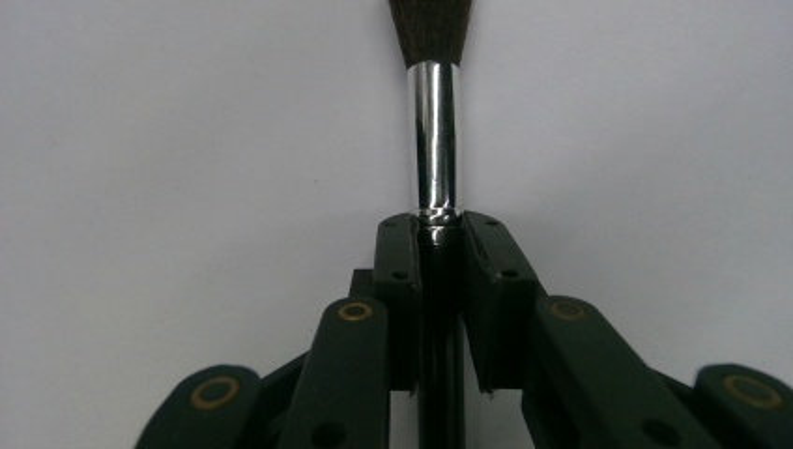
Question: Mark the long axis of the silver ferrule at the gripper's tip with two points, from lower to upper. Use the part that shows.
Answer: (439, 217) and (430, 61)

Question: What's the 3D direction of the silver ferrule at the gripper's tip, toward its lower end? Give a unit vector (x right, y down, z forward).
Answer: (0.05, 1.00, -0.02)

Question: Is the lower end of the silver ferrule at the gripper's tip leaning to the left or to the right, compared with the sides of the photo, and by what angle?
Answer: 3 degrees to the right

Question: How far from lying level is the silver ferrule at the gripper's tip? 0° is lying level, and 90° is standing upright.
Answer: 2 degrees

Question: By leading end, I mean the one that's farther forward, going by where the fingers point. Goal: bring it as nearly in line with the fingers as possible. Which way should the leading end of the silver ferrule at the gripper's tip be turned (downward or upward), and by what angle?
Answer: Turn it 71 degrees downward

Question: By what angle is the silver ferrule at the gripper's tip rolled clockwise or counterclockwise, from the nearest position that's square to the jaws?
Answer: 3 degrees counterclockwise

